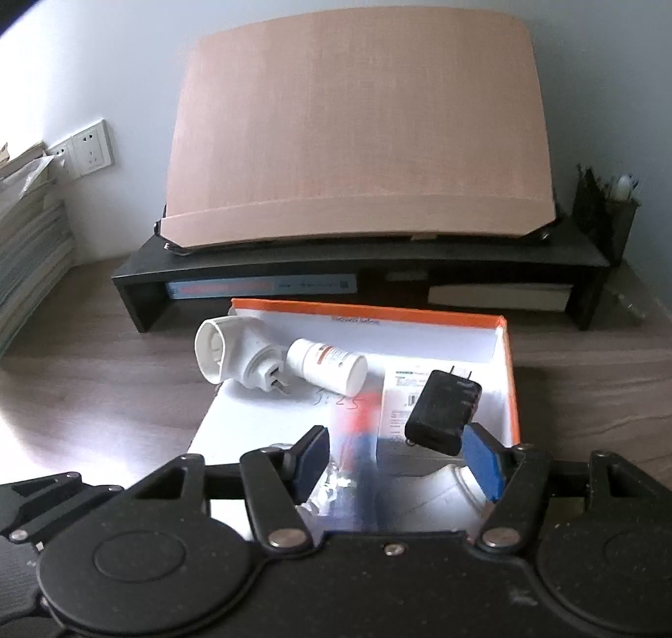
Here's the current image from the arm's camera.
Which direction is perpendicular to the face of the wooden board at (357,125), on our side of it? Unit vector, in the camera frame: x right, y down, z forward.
(-0.18, 0.08, -0.98)
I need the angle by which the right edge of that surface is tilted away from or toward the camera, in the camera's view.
Toward the camera by 8°.
